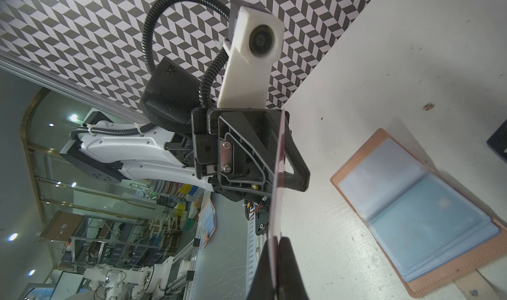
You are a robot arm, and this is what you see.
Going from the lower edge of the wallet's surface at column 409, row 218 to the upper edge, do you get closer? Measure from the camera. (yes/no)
No

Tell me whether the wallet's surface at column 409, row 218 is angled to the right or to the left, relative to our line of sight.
To the left

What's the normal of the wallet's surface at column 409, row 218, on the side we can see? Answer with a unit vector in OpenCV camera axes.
(-0.79, -0.43, -0.44)

